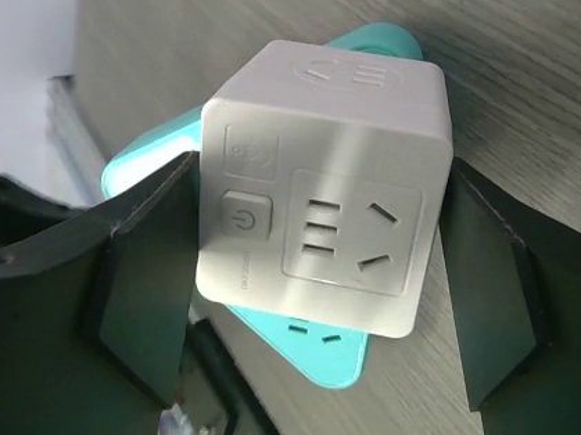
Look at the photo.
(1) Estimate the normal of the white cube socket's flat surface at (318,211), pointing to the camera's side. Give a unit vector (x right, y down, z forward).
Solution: [-0.20, 0.48, -0.85]
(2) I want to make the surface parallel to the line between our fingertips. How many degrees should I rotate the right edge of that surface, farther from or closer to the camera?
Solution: Turn it 7° farther from the camera
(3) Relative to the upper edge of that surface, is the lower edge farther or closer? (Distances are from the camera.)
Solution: Farther
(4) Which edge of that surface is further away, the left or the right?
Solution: Left
